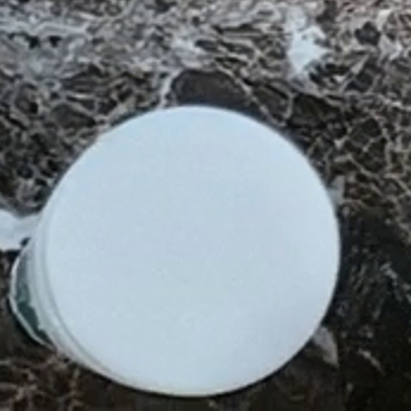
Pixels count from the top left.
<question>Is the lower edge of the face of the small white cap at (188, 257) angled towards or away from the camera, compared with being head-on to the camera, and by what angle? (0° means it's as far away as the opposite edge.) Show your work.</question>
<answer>Normal (right, down, forward): (0.30, -0.06, -0.95)
Result: 0°</answer>
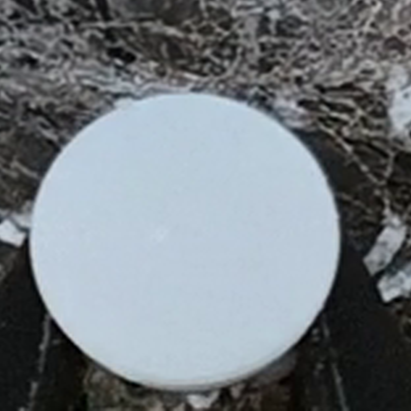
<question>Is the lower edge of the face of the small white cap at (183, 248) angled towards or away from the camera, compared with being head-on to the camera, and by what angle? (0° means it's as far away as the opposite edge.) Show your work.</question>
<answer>Normal (right, down, forward): (0.03, -0.09, -1.00)
Result: 2° towards</answer>
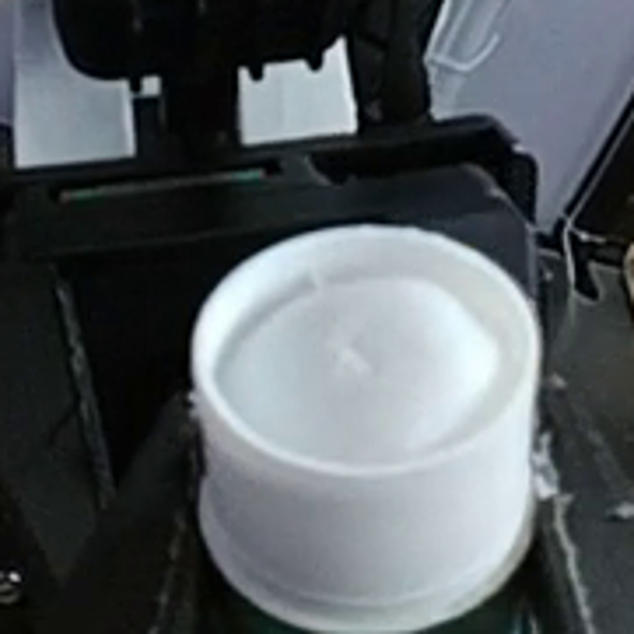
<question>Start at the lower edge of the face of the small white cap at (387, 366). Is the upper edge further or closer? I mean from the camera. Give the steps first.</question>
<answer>Normal (right, down, forward): (-0.07, -0.40, -0.91)
Result: further</answer>
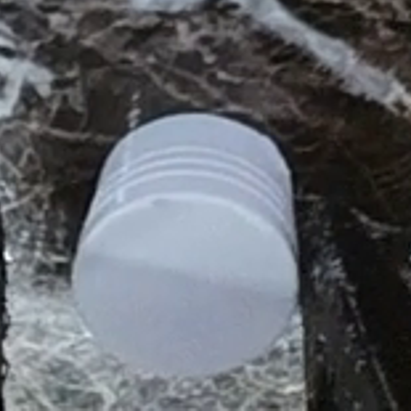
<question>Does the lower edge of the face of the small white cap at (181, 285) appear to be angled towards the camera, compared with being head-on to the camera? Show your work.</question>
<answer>Normal (right, down, forward): (-0.05, 0.45, -0.89)
Result: no</answer>
